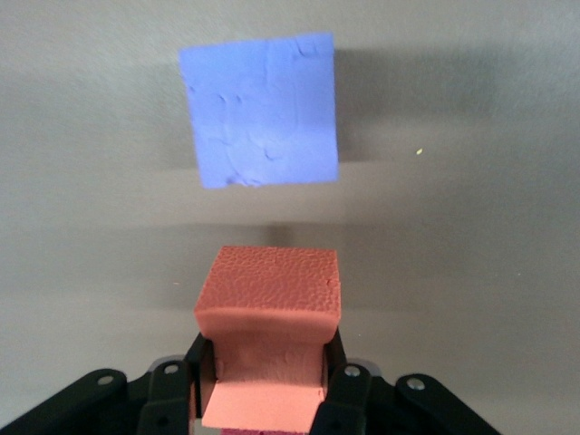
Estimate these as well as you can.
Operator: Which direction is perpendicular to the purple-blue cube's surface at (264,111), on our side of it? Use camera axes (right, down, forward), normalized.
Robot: (-0.04, 0.37, -0.93)
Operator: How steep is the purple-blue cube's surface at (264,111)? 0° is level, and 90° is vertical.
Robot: 1°
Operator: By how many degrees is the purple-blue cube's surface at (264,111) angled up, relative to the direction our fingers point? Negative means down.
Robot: -17
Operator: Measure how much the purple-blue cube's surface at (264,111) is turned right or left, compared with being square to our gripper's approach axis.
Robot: 2° left
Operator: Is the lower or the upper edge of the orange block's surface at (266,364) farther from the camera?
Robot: The lower edge
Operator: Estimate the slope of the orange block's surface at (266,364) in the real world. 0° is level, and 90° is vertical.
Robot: 4°
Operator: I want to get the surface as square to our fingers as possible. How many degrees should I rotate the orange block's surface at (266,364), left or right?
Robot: Turn it 2° right
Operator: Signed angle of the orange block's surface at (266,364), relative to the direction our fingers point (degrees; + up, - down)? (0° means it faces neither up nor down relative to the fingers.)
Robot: -13
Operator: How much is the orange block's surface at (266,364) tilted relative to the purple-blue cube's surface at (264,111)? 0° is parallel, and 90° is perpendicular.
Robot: 4°
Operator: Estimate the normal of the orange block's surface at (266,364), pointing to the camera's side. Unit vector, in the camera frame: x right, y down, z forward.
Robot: (-0.03, 0.31, -0.95)
